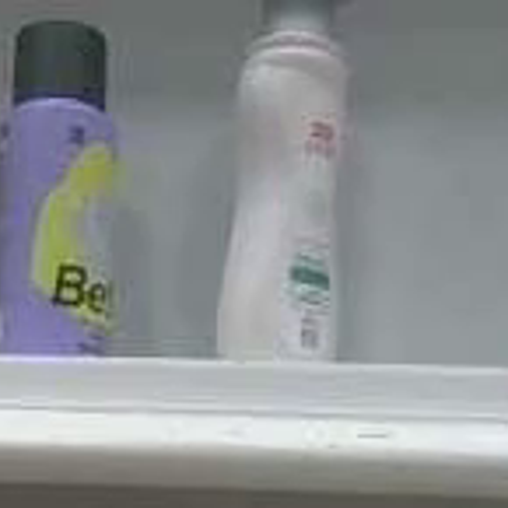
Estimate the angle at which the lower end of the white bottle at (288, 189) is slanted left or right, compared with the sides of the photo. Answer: 4 deg left
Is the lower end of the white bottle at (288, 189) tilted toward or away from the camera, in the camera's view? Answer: Toward
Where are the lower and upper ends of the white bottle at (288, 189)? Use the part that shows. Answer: (276, 361) and (301, 1)
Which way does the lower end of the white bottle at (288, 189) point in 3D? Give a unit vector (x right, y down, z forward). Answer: [-0.05, 0.97, -0.24]
